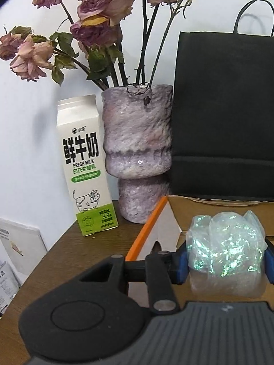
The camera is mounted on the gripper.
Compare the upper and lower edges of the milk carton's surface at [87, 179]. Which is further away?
lower
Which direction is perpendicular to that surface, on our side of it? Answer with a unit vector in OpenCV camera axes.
x=0.27, y=0.30, z=-0.91
